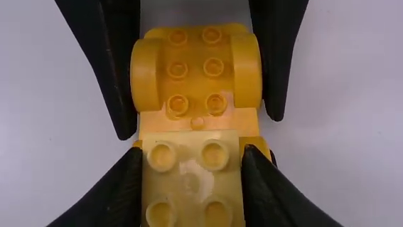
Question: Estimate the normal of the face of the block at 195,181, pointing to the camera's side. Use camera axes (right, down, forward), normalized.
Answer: [-0.03, -0.17, -0.98]

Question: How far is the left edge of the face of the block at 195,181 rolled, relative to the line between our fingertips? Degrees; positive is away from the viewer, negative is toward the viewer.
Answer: 3

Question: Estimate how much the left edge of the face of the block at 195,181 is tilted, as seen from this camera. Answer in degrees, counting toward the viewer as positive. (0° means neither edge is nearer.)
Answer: -3

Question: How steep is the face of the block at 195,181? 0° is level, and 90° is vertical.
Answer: 2 degrees

